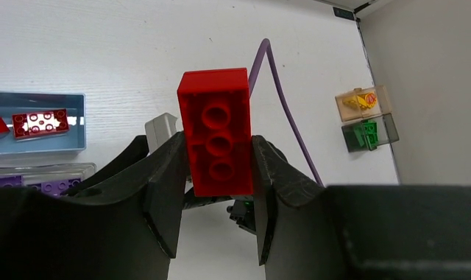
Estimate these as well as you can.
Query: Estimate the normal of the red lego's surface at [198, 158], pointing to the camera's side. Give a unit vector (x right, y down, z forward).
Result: [0.04, 0.54, -0.84]
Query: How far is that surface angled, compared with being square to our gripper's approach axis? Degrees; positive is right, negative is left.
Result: 2
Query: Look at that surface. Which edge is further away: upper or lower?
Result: the lower edge
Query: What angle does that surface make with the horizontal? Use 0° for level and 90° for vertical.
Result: 51 deg
